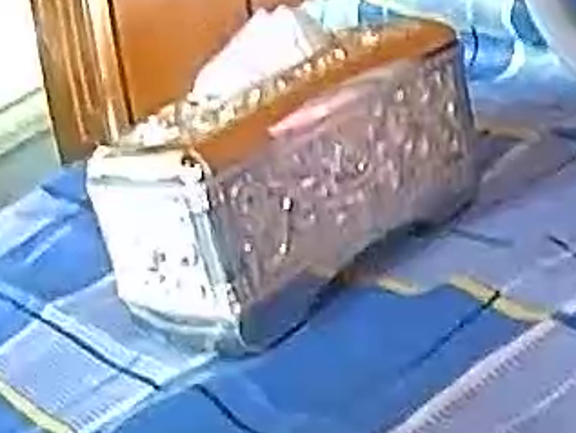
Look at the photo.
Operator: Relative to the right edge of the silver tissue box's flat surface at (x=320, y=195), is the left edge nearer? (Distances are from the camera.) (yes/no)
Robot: yes
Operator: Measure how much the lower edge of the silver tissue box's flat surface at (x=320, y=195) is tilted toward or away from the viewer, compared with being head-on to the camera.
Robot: 2° away from the viewer
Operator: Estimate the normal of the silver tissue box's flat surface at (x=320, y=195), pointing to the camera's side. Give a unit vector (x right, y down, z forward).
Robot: (0.55, 0.04, -0.83)
